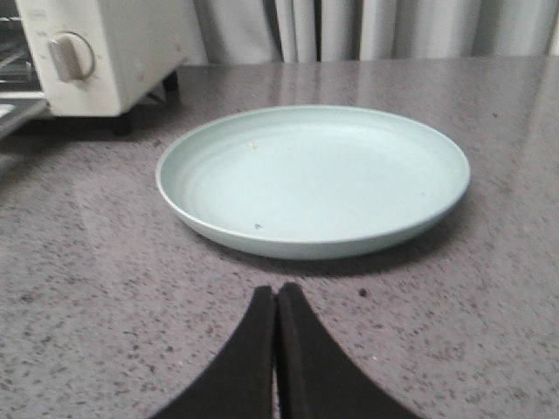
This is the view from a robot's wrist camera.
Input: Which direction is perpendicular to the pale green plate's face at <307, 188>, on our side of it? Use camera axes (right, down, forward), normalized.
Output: [-0.05, -0.83, -0.55]
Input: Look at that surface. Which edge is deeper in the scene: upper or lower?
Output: The upper edge.
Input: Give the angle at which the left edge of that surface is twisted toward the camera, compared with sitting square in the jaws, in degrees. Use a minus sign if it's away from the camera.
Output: -1
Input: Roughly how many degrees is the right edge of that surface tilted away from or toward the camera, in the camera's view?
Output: 2 degrees toward the camera.
